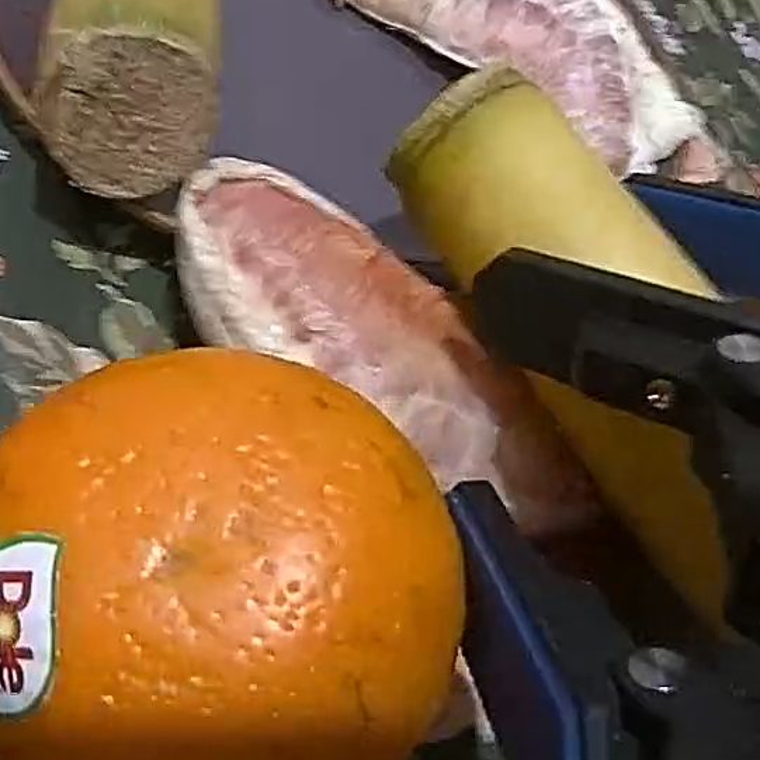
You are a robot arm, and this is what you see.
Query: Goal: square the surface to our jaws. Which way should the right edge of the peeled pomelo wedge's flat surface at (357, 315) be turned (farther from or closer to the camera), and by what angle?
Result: Turn it 9 deg closer to the camera
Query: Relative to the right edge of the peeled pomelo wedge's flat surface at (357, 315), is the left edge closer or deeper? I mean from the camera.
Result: Closer
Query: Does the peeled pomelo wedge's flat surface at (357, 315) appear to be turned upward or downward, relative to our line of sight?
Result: Up
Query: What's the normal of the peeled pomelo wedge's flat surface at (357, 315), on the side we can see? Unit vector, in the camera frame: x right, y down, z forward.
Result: (0.35, -0.42, -0.84)
